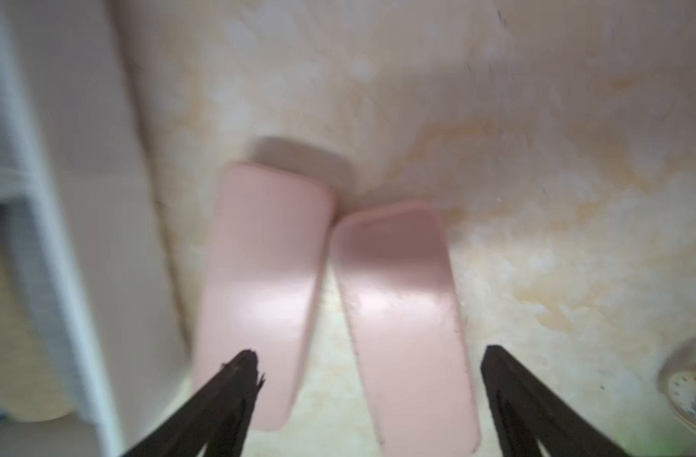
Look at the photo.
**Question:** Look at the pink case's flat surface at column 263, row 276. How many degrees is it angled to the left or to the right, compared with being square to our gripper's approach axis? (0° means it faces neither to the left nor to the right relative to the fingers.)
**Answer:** 1 degree right

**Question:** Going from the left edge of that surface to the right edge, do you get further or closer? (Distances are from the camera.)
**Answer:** closer

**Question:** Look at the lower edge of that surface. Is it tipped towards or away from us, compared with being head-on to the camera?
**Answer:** away

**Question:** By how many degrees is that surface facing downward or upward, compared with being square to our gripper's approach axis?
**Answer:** 17 degrees up

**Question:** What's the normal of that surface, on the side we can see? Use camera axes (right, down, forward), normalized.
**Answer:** [-0.07, 0.18, -0.98]

